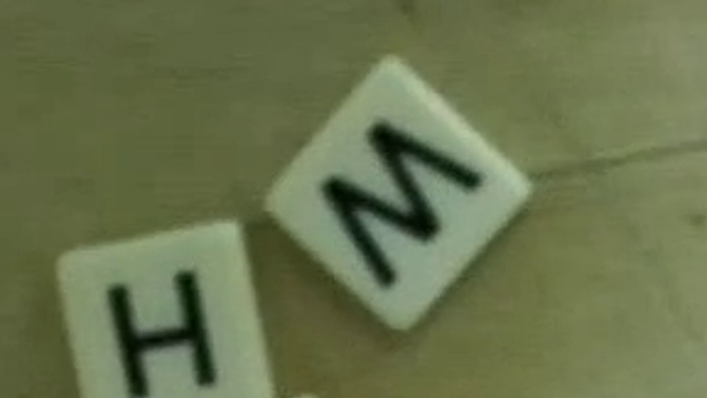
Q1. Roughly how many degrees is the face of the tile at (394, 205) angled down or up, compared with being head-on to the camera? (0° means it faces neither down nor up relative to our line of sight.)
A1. 1 deg up

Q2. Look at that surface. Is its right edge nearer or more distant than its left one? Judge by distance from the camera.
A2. Nearer

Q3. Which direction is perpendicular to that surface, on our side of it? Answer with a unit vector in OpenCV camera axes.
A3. x=-0.19, y=-0.02, z=-0.98

